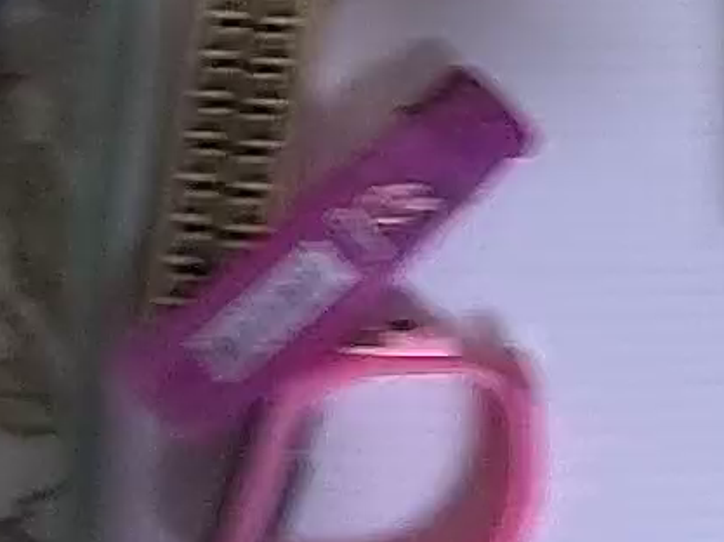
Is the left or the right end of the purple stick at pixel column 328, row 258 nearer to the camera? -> The left end
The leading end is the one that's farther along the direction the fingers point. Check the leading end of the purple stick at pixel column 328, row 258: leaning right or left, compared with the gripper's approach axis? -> Right
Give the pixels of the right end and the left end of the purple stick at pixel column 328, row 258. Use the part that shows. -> column 498, row 94 and column 153, row 416
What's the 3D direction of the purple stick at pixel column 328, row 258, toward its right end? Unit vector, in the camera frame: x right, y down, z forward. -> [0.69, -0.68, 0.23]
